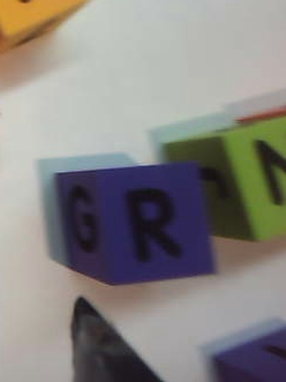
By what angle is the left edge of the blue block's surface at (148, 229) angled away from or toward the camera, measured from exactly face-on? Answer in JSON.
{"direction": "toward", "degrees": 30}
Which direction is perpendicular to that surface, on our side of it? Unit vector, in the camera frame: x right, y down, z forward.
[0.49, -0.01, -0.87]
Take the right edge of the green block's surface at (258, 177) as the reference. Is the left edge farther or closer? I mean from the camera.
Closer.
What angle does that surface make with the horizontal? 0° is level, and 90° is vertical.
1°.
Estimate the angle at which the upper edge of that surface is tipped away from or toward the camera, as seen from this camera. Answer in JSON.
{"direction": "away", "degrees": 4}
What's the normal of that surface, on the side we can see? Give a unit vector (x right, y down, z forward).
[0.48, -0.02, -0.88]
